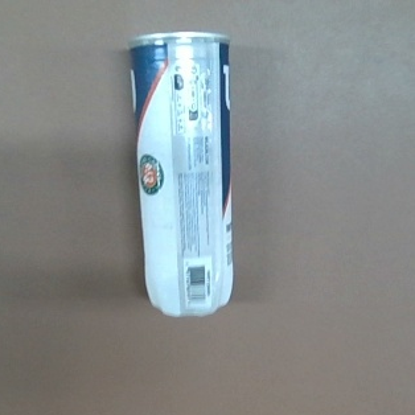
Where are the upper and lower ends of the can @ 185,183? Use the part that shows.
174,32 and 195,316
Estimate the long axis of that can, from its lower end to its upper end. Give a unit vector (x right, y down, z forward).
[-0.06, -0.98, -0.16]
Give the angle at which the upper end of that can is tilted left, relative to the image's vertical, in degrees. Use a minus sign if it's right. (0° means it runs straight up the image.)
4
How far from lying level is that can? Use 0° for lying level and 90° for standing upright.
2°
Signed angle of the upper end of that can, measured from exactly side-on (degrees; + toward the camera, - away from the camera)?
7
